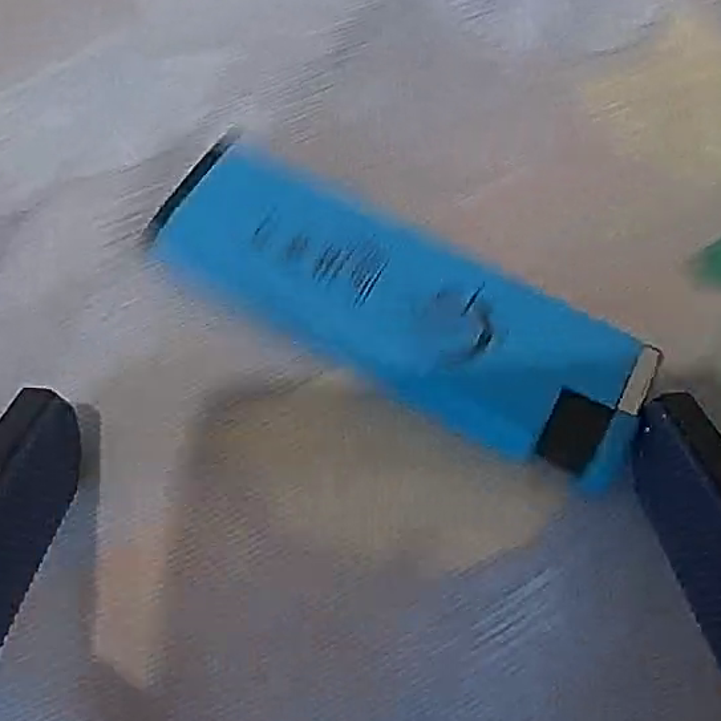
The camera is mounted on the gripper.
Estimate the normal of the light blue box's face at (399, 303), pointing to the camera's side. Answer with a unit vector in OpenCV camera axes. (0.01, -0.36, -0.93)
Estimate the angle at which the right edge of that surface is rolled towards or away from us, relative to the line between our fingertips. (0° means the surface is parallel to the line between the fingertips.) 1 deg towards
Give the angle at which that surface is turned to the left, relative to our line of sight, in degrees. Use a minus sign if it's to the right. -3
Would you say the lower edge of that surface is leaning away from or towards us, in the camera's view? towards
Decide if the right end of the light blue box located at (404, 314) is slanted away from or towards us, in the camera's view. towards
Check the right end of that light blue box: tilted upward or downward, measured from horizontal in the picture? down
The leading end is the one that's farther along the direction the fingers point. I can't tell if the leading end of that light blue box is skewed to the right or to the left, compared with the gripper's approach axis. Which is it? left
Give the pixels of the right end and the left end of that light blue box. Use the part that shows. (644, 428) and (167, 193)
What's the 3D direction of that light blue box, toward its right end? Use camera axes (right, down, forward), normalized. (0.88, 0.46, -0.16)
